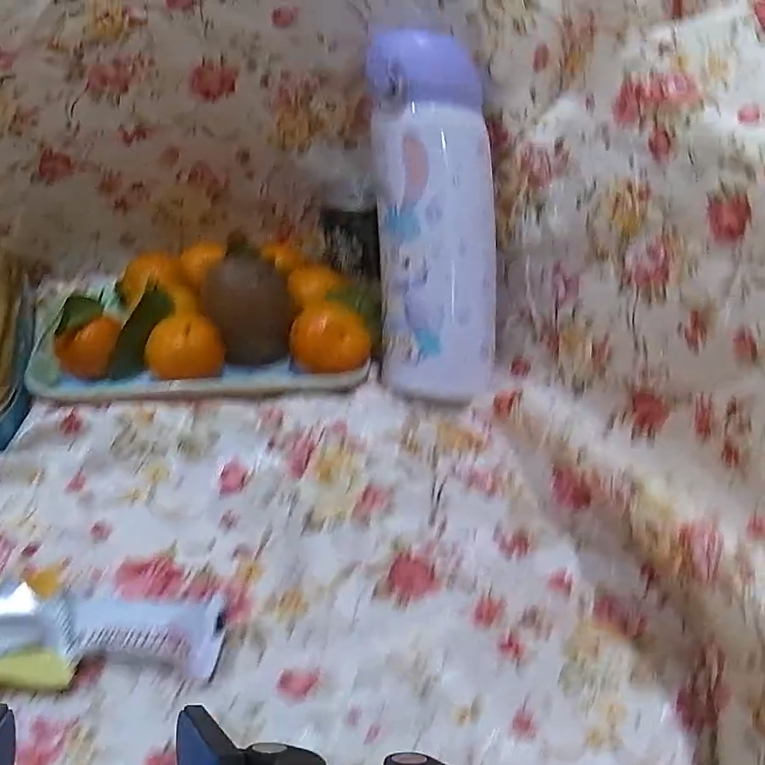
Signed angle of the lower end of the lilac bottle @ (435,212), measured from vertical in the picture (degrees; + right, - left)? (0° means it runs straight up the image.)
3
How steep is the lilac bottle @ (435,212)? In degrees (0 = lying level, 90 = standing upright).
68°.
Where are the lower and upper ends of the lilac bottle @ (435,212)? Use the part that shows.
(433,400) and (416,29)
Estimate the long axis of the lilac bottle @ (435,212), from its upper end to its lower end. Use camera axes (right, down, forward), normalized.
[-0.06, 0.97, 0.24]
